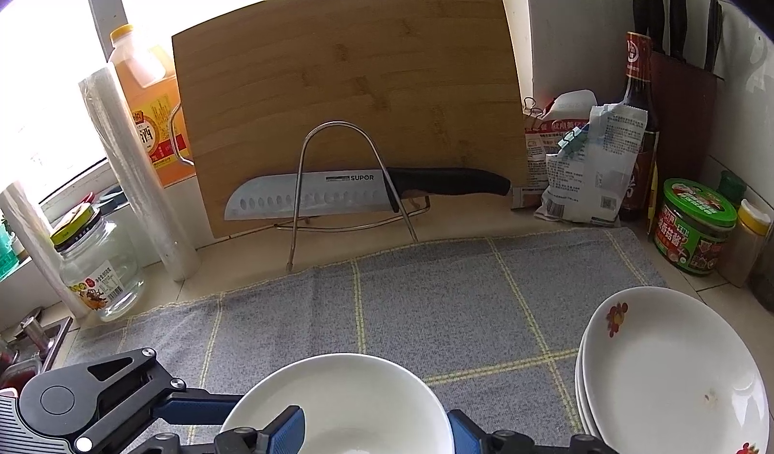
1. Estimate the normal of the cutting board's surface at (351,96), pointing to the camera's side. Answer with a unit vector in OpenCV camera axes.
[0.07, 0.22, -0.97]
